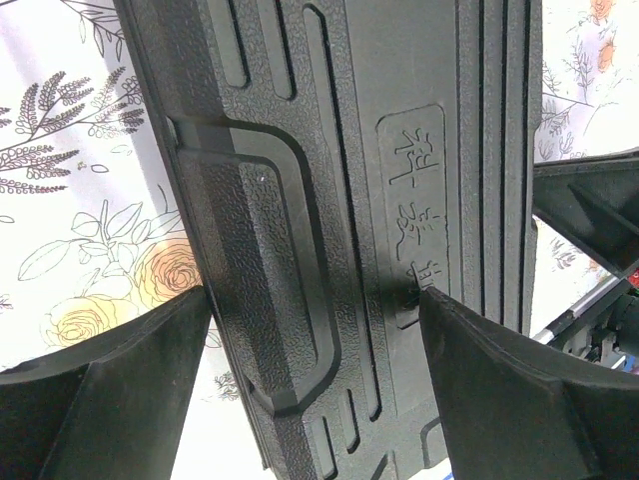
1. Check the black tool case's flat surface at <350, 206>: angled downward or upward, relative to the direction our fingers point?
Up.
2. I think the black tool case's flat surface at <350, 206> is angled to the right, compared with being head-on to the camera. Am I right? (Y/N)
Y
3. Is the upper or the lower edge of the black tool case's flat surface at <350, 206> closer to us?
Upper.
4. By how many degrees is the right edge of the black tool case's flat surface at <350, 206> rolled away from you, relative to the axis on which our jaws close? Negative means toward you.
29
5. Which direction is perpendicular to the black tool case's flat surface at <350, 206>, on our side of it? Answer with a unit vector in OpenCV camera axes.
[0.49, 0.24, -0.84]
